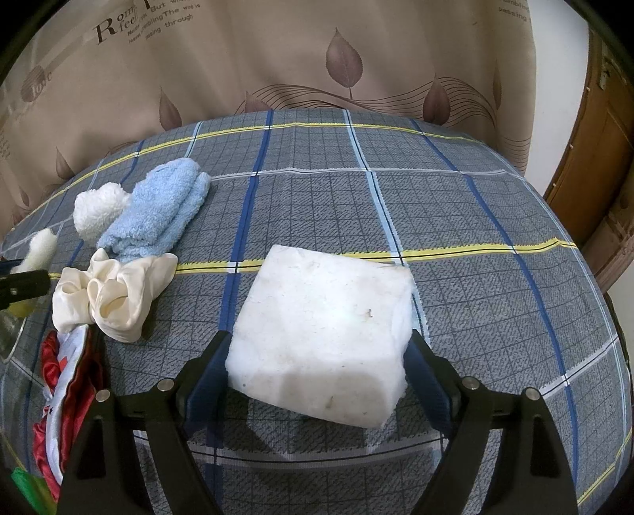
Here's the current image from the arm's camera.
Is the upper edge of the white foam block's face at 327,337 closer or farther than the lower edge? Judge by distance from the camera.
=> farther
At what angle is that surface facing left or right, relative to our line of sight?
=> left by 1°
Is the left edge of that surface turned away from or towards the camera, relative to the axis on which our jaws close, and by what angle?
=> away by 3°
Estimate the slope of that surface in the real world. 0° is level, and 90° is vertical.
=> 3°
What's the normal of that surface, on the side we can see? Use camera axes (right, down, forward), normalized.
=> (-0.05, -0.60, -0.80)
